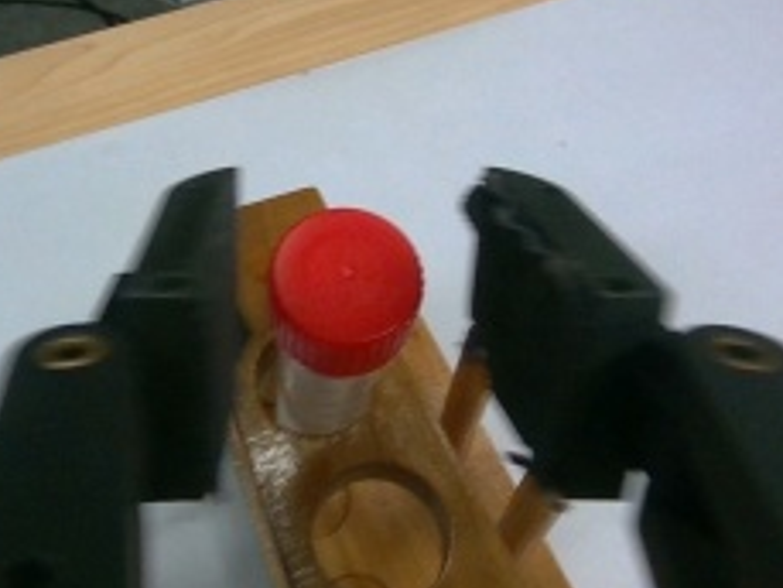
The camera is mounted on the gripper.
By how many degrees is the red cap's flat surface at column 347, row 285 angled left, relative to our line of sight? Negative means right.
-7
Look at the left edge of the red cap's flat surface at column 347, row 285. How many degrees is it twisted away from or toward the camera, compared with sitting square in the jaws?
3 degrees toward the camera.
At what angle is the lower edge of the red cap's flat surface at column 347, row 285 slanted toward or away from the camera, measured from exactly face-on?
19 degrees toward the camera.
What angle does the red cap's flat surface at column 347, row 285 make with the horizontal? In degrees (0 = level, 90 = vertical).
16 degrees.
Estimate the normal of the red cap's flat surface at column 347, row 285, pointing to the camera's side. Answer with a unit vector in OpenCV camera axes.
[0.17, -0.31, -0.94]
